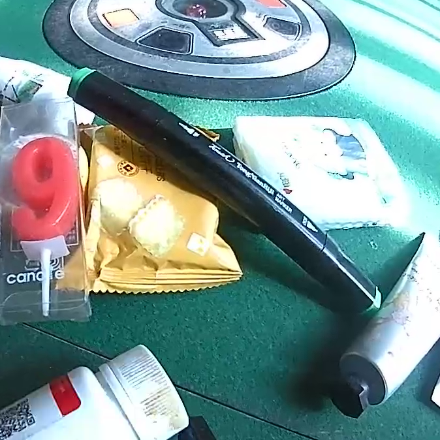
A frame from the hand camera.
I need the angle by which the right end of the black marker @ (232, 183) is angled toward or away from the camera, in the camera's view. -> 6 deg away.
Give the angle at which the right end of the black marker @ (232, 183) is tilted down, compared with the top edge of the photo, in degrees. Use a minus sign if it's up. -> 37
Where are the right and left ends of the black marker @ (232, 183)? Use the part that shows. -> (375, 310) and (71, 79)
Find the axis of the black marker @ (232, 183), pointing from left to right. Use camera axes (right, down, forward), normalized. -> x=0.80, y=0.59, z=0.11
